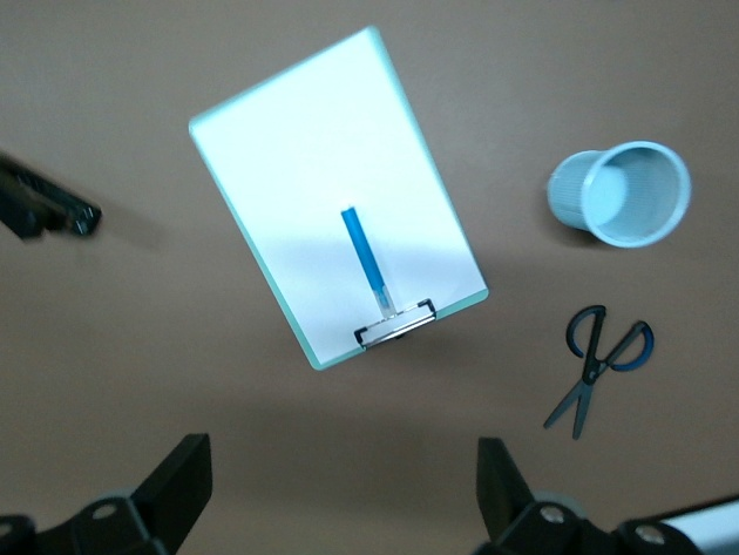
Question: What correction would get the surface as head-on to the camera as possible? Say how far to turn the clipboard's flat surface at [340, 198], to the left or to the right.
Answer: Turn it right by 8 deg

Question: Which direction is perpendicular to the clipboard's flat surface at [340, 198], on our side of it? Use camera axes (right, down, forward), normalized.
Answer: x=-0.07, y=0.19, z=-0.98

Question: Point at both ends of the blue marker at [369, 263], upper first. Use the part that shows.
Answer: [346, 209] and [391, 316]

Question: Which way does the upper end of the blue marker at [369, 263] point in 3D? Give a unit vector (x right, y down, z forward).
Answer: x=-0.38, y=-0.90, z=-0.23

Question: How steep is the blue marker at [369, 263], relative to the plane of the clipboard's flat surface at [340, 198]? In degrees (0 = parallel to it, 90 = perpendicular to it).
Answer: 4 deg

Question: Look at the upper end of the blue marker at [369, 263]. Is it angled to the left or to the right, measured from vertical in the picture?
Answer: Left

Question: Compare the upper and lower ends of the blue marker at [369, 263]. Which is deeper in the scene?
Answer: Lower

